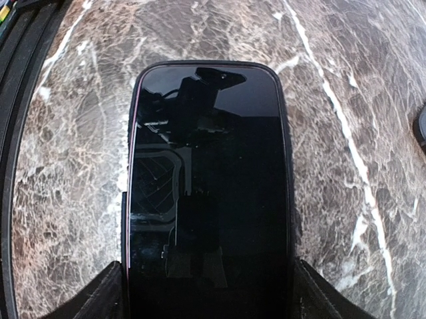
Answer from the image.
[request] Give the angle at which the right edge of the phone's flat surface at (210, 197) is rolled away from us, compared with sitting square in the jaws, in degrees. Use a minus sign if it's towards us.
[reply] 3
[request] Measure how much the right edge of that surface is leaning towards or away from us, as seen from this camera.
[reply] 4 deg away from us
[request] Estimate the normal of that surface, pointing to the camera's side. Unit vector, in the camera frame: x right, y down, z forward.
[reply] x=0.08, y=-0.26, z=-0.96
